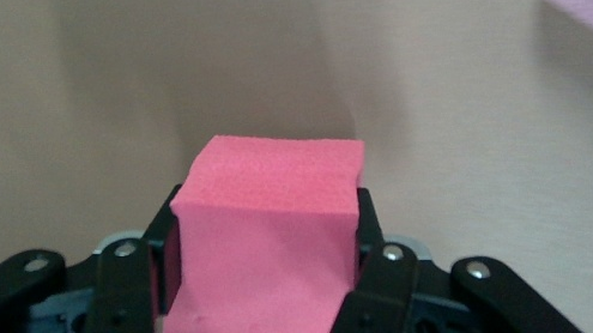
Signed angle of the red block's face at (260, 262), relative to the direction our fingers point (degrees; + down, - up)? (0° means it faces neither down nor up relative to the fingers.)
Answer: 2
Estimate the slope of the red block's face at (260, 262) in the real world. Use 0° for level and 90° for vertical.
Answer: 9°
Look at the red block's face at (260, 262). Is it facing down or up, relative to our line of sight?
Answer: Down
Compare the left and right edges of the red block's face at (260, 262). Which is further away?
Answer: The left edge
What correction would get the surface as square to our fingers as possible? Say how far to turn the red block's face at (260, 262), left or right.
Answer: Turn it 6° right
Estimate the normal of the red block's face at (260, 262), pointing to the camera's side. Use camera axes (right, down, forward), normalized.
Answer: [-0.11, 0.36, -0.93]
